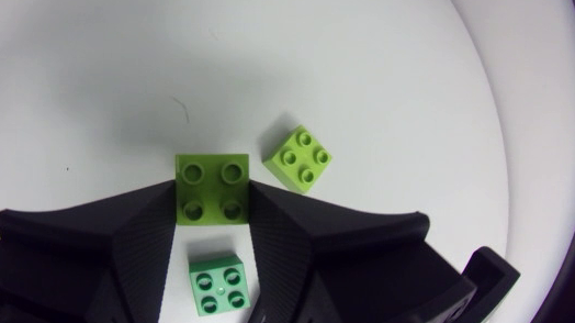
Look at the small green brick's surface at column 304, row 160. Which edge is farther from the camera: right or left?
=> The right edge.
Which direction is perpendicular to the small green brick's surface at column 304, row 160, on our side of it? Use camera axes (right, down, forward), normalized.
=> (0.36, -0.11, -0.93)
